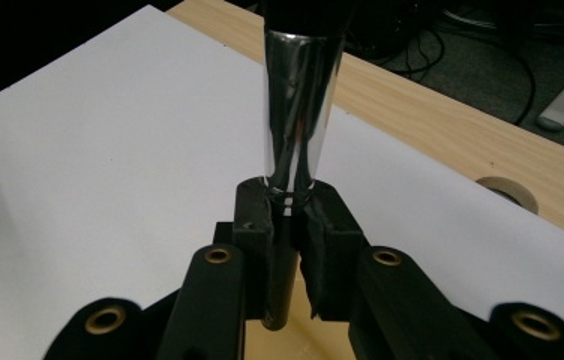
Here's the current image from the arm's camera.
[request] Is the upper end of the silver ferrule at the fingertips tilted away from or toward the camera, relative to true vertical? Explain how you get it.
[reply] Ends: upper (306, 33); lower (286, 206)
Axis, lower to upper (right, down, forward): (0.07, -0.77, -0.64)
Up: (-0.10, -0.55, -0.83)
Result: Away
